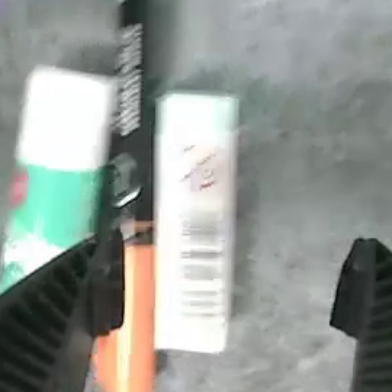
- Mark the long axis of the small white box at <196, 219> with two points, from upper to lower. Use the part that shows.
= <196, 93> and <196, 352>
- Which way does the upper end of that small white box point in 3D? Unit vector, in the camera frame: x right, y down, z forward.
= (0.00, -0.99, -0.14)
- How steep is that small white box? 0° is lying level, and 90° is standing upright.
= 0°
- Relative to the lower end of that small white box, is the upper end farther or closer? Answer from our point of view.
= closer
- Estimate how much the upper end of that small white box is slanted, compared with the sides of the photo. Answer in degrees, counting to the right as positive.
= 0
